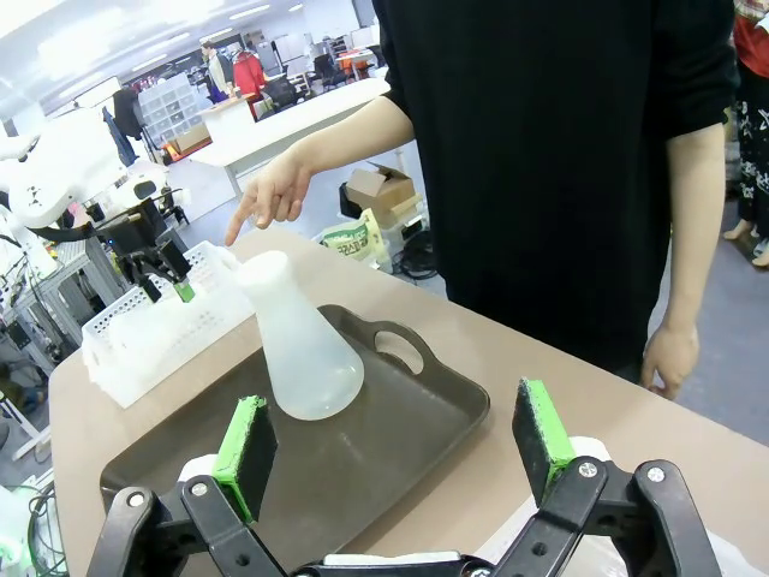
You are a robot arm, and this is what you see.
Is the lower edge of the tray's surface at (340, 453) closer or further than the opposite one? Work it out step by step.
Normal (right, down, forward): x=-0.27, y=-0.77, z=-0.58
Result: Closer
